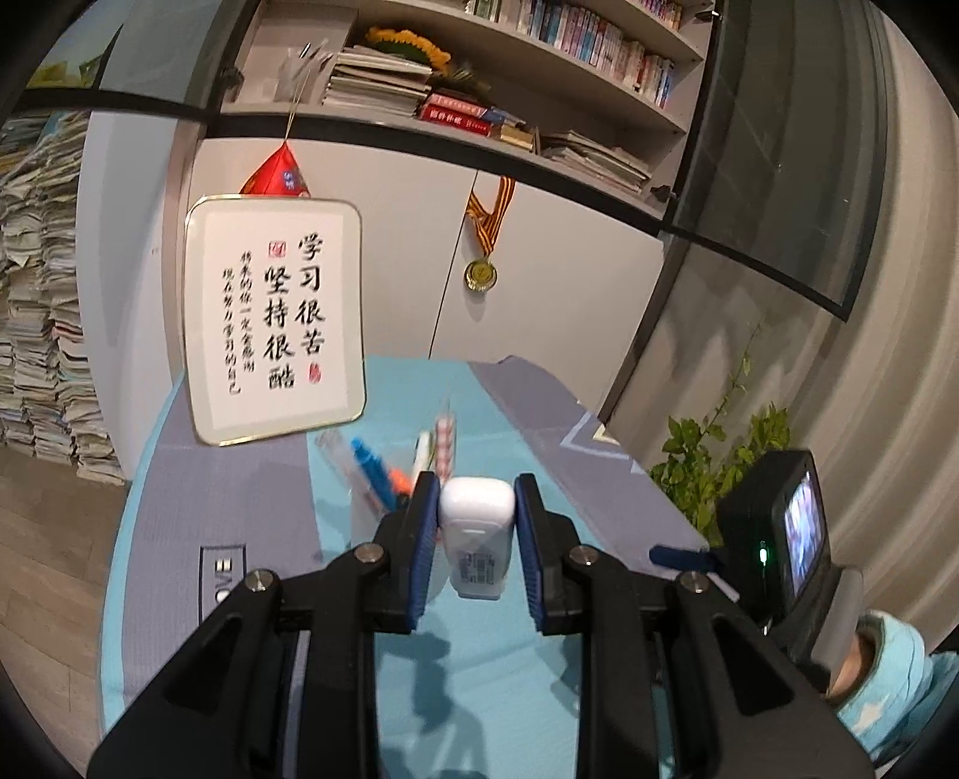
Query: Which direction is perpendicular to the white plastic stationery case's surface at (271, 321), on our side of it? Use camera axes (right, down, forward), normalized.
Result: [0.66, 0.12, -0.74]
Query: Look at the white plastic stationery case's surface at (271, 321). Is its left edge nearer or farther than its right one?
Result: Nearer
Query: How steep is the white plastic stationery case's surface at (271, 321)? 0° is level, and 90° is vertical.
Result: 65°
